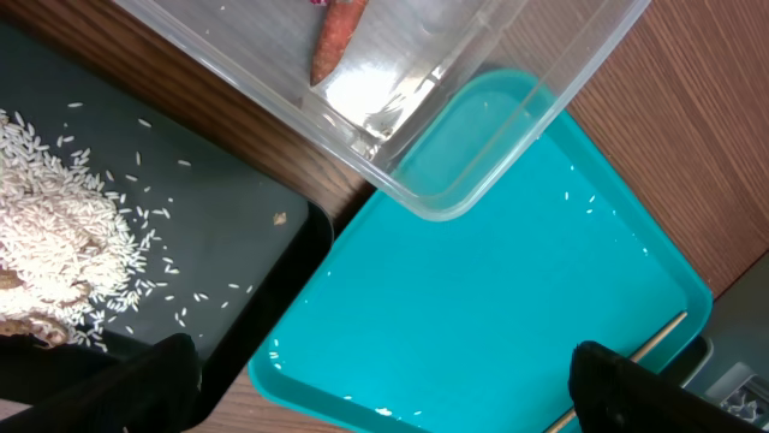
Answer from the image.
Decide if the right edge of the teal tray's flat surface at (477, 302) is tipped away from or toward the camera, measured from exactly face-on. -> Away
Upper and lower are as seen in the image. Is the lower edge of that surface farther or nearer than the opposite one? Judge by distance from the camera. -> Farther
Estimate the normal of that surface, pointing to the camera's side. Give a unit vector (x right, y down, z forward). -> x=0.27, y=0.38, z=-0.88
